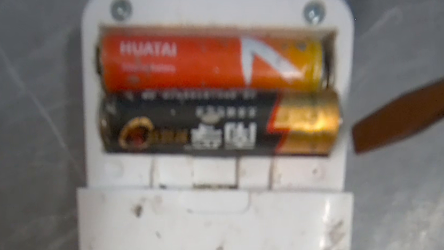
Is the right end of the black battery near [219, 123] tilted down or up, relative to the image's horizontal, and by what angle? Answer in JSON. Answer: {"direction": "down", "degrees": 1}
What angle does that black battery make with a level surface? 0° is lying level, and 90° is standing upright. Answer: 1 degree
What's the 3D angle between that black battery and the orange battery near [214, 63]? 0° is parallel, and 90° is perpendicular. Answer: 3 degrees
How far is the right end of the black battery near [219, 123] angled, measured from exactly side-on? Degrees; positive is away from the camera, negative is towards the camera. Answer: -1
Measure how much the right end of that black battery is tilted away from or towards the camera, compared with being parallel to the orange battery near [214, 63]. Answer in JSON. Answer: {"direction": "towards", "degrees": 3}
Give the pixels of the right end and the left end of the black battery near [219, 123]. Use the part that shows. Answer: [339, 126] and [99, 121]
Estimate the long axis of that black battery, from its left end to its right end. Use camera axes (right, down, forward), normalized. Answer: [1.00, 0.02, 0.00]
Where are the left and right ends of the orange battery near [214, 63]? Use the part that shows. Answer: [99, 63] and [329, 63]
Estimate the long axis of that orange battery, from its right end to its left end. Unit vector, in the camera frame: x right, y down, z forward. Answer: [-1.00, 0.00, -0.05]
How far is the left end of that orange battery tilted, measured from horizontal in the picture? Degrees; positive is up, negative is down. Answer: 0
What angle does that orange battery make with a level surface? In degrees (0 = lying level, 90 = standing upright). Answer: 2 degrees
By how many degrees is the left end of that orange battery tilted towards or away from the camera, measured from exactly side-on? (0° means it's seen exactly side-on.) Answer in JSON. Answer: {"direction": "towards", "degrees": 2}
